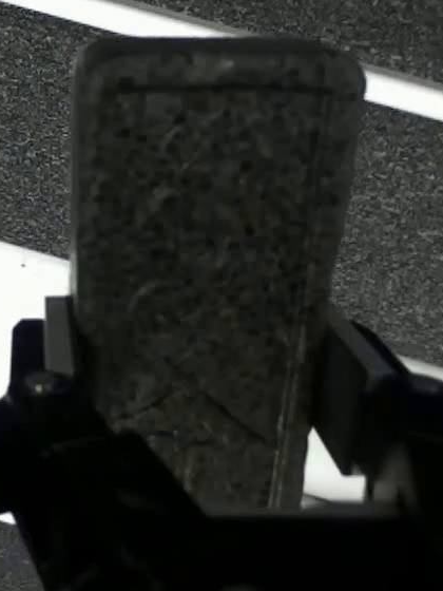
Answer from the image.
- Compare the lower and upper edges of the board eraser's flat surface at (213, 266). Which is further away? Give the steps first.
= Normal (right, down, forward): (0.19, 0.35, -0.92)
Result: The lower edge
